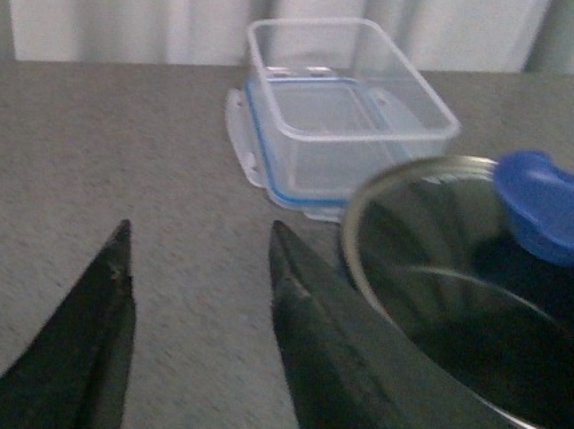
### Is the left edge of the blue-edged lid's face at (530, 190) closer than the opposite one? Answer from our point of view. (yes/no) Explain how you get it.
Normal (right, down, forward): (0.22, -0.60, -0.77)
Result: Yes.

